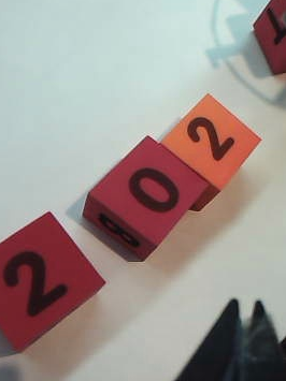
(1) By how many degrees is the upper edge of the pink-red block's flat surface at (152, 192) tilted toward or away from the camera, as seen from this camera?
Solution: 18 deg away.
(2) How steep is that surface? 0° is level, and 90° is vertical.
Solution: 2 deg.
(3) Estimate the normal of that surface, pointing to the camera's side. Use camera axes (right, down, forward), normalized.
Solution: (0.14, -0.32, -0.94)
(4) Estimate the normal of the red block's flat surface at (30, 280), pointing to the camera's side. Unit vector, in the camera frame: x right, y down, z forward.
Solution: (0.13, -0.26, -0.96)
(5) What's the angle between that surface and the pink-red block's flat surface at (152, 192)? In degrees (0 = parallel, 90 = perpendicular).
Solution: 3 deg.
